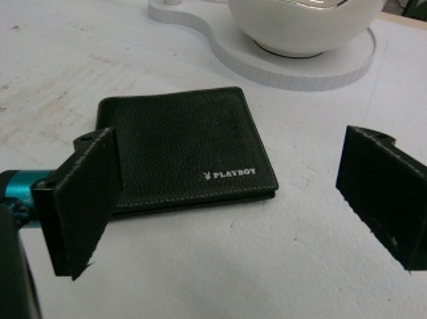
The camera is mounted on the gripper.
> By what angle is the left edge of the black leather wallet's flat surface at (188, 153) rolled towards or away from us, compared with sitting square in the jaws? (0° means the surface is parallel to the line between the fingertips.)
0 degrees
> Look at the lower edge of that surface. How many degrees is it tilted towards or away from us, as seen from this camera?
Towards by 40 degrees
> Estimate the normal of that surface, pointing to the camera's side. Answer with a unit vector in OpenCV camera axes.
(0.03, -0.62, -0.78)
